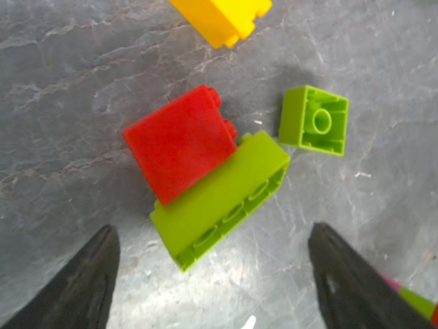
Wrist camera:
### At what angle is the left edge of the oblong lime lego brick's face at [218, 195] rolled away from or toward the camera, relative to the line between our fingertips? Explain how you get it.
Normal (right, down, forward): (0.01, -0.41, -0.91)
Line between the fingertips: (1.00, -0.01, 0.02)
Result: 0 degrees

